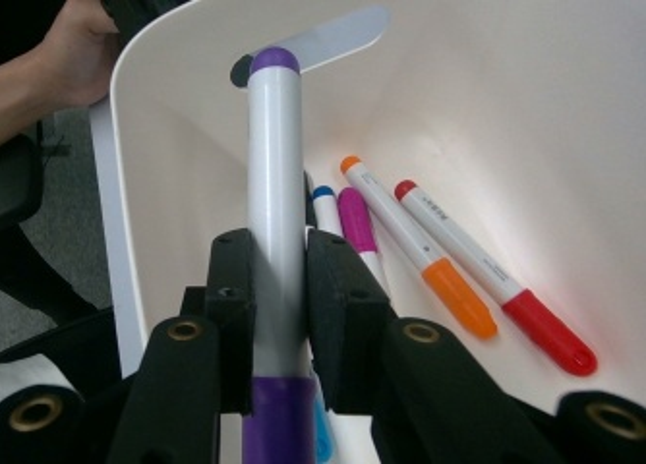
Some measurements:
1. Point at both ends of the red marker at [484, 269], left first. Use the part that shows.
[399, 184] and [591, 374]
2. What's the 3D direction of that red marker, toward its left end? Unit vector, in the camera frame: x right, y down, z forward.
(-0.61, -0.73, 0.31)
